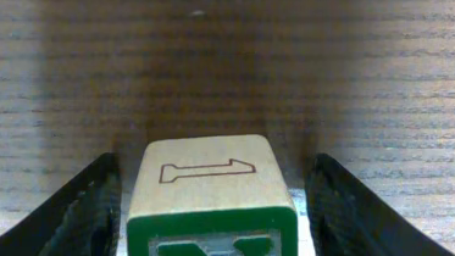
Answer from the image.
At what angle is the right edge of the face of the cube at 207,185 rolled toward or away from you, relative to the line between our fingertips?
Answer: Toward by 3°
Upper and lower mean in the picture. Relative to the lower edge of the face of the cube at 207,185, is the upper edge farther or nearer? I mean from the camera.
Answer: Farther
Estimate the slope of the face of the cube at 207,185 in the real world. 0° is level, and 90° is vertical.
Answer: 88°
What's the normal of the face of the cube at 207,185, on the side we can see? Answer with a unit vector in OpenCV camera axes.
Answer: x=-0.03, y=-0.91, z=-0.42
